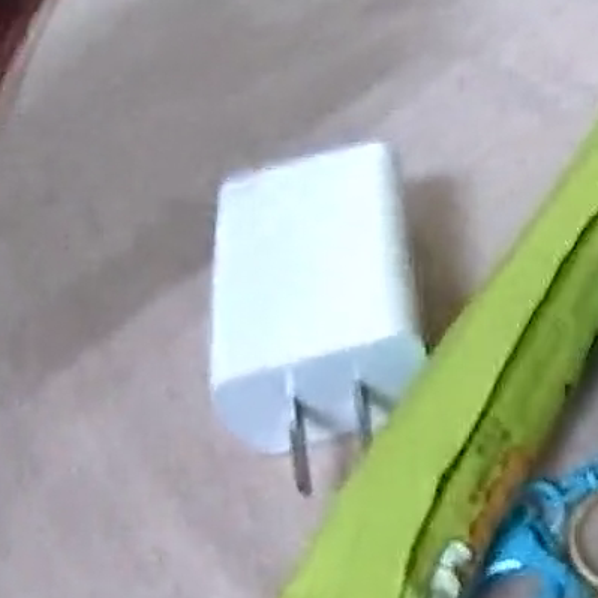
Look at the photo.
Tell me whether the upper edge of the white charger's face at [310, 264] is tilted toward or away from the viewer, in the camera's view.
away from the viewer

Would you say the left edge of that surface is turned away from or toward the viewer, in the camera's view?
away from the viewer

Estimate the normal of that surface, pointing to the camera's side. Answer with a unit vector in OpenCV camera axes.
(-0.32, -0.60, -0.74)

